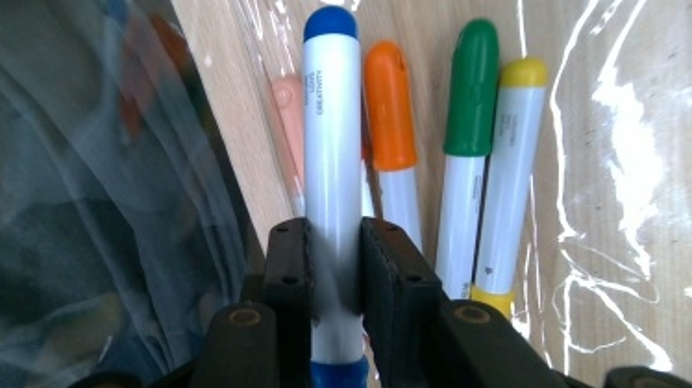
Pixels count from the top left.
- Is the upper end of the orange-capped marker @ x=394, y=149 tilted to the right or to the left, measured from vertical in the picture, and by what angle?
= Left by 7 deg.
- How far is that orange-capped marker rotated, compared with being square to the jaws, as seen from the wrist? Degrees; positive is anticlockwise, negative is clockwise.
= 10
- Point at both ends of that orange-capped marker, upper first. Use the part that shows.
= x=382, y=41 and x=406, y=249
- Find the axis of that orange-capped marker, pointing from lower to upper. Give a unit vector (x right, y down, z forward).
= x=-0.15, y=-0.97, z=-0.21
